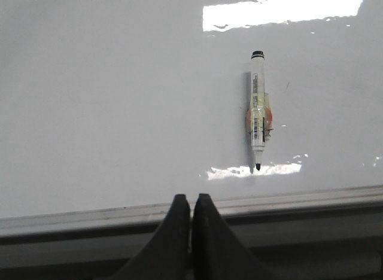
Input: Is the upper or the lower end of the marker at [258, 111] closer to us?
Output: Lower.
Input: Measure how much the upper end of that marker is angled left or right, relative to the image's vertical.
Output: 0°.
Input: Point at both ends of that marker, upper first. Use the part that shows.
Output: [257, 51] and [258, 170]
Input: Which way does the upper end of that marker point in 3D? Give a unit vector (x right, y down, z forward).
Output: x=0.03, y=-0.99, z=0.13
